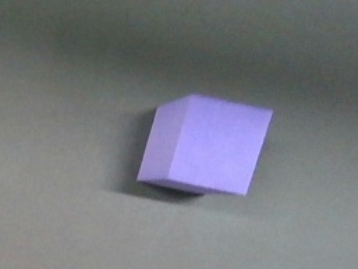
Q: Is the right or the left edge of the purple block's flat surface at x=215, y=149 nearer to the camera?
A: the left edge
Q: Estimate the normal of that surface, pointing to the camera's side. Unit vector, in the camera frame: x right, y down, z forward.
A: [0.38, -0.08, -0.92]
